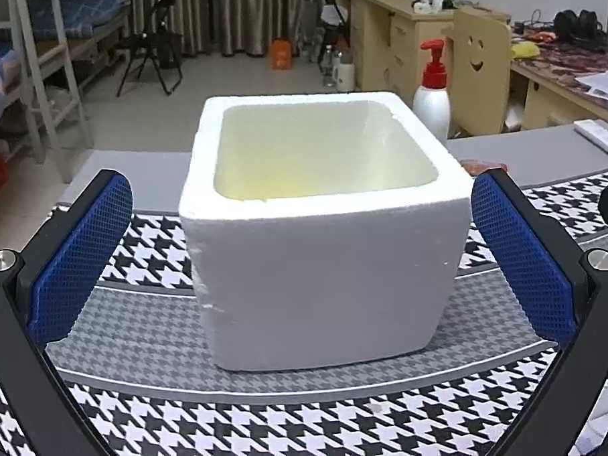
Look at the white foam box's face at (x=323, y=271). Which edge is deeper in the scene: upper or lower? lower
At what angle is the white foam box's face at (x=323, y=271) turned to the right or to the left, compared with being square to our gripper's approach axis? 6 degrees right
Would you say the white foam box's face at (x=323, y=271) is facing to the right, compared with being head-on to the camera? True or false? true
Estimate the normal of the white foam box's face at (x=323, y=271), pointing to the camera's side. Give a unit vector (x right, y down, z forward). [0.13, 0.62, -0.77]
